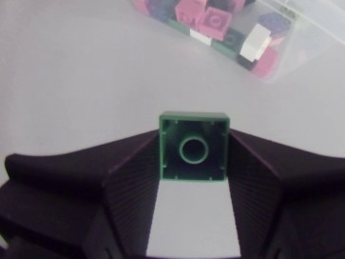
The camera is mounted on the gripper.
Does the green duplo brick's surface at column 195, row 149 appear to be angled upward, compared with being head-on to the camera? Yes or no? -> no
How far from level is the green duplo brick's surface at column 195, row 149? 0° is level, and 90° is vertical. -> 22 degrees
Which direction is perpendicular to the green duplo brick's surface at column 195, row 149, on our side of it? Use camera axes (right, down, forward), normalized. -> (-0.12, 0.24, -0.96)
